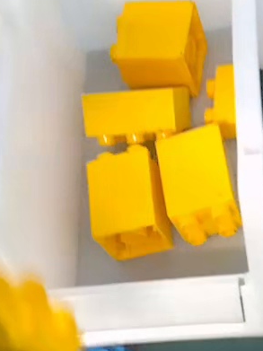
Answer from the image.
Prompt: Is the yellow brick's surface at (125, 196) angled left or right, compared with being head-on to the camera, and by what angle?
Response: left by 20°

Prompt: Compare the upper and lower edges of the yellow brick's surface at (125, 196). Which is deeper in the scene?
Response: the upper edge

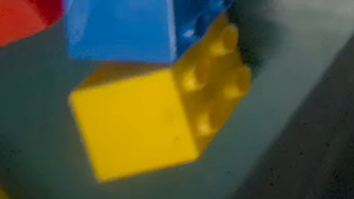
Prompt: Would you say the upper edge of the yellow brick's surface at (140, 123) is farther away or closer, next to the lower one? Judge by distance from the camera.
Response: closer

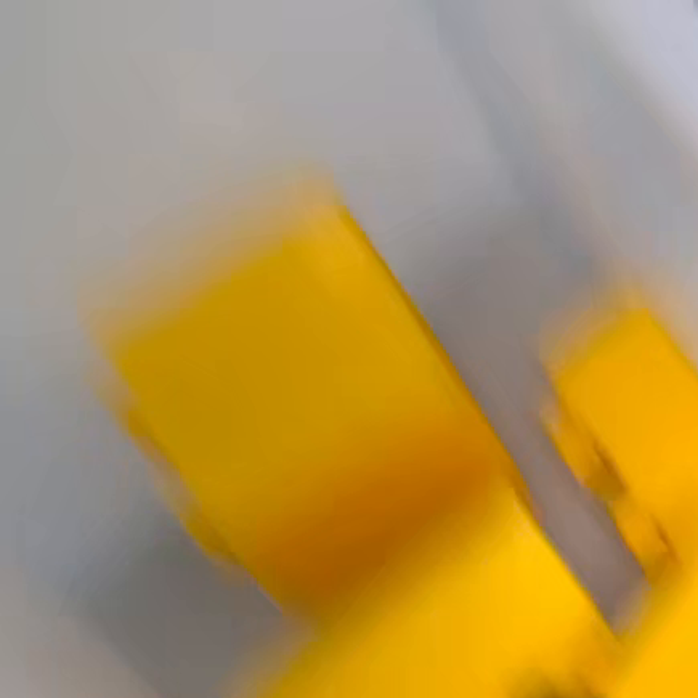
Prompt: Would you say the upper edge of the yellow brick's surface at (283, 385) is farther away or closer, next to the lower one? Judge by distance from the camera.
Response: farther away

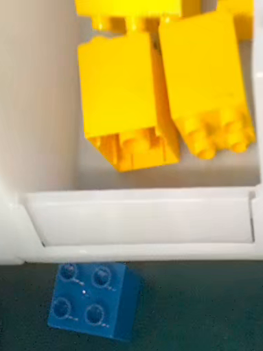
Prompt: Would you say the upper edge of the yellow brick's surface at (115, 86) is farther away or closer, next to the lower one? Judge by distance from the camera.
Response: farther away

